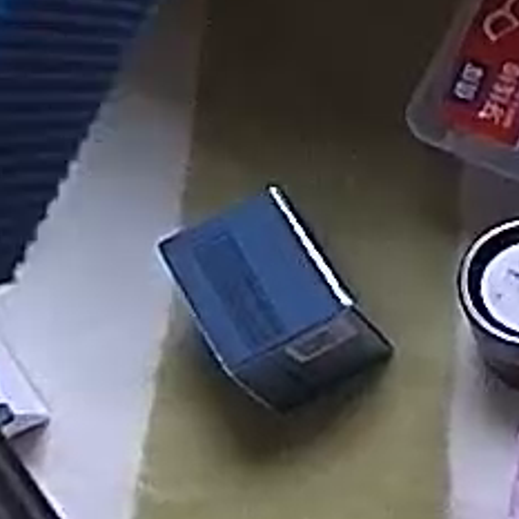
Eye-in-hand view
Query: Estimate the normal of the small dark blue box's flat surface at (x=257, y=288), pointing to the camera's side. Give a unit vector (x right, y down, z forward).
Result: (-0.35, -0.28, -0.89)
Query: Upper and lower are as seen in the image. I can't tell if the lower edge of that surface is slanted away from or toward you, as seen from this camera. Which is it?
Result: Toward me
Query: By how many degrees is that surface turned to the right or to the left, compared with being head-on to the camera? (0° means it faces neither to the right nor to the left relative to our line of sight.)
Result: 22° to the left
